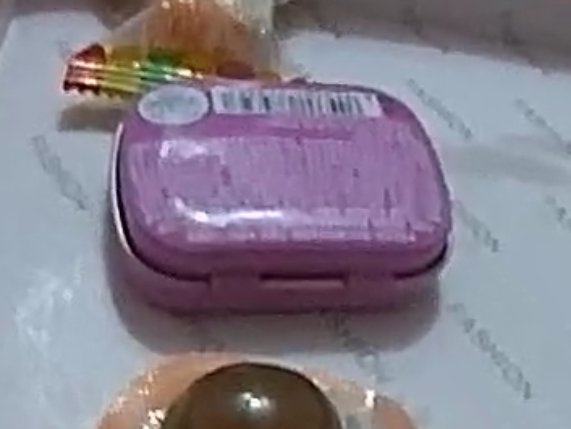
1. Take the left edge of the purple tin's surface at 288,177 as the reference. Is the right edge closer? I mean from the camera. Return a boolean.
false
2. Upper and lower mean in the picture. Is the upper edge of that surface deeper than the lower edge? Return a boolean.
true
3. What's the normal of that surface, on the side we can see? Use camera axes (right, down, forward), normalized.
x=0.16, y=-0.68, z=-0.71
